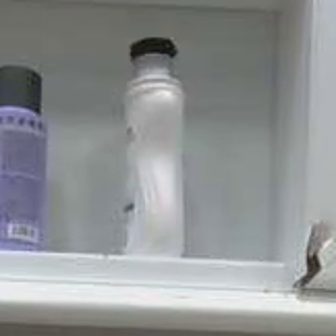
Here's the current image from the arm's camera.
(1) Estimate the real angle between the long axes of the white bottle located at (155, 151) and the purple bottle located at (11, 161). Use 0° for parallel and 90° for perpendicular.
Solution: 4 deg
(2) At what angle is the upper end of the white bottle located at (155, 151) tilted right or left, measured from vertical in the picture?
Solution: 0 deg
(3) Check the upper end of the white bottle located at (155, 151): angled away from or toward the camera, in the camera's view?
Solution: Away
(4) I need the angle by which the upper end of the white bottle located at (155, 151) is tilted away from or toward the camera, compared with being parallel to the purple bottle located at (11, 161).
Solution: Toward by 1 deg
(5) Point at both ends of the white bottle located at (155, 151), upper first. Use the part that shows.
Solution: (154, 38) and (156, 256)
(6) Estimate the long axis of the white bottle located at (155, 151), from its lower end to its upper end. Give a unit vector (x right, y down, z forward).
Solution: x=-0.02, y=-0.93, z=0.37
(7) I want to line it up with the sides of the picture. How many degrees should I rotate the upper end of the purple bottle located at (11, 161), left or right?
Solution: Turn it left by 4 deg
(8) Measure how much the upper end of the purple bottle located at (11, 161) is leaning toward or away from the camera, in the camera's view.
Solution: Away by 23 deg
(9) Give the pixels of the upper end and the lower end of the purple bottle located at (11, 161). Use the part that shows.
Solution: (18, 66) and (5, 249)
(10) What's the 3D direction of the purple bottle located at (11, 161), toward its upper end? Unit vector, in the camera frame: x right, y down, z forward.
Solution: x=0.04, y=-0.92, z=0.39
